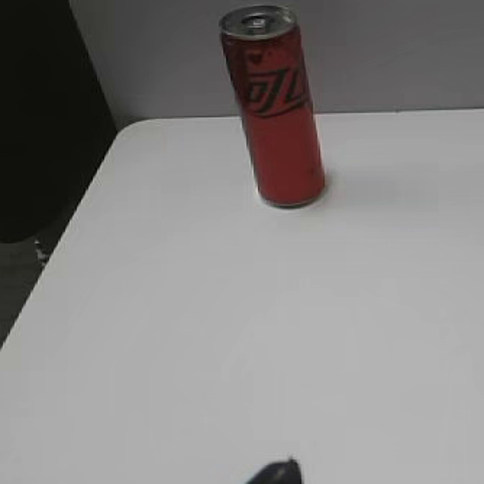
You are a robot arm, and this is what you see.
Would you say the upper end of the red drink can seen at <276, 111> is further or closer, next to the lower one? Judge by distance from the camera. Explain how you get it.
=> Ends: upper <254, 6>; lower <296, 207>
Axis, lower to upper (right, down, forward): (-0.20, -0.75, -0.63)
Result: Closer.
